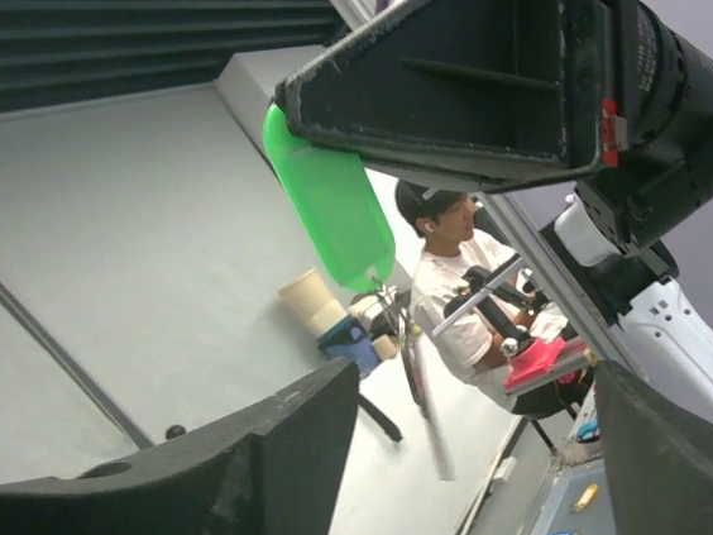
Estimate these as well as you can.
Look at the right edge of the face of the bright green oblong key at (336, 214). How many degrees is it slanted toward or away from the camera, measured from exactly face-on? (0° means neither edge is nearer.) 25 degrees away from the camera
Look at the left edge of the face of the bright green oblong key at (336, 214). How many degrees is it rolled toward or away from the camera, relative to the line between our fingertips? 41 degrees toward the camera
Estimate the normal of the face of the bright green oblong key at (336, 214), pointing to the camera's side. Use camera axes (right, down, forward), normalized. (0.44, -0.06, -0.89)
